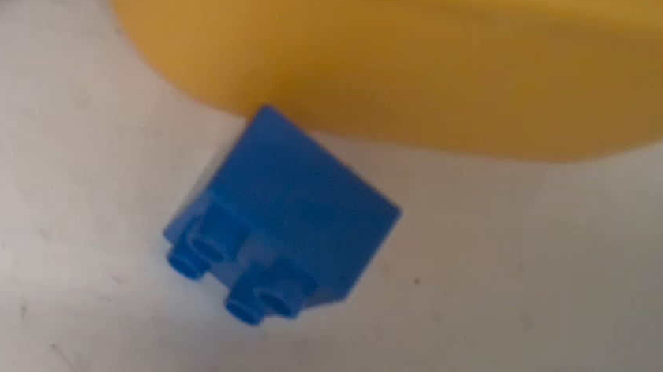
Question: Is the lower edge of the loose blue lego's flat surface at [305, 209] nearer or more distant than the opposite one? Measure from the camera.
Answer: Nearer.

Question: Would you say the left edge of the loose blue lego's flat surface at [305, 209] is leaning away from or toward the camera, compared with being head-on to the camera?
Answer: Toward the camera.

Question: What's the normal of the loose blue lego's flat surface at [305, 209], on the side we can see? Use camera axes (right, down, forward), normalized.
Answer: [0.49, -0.27, -0.83]

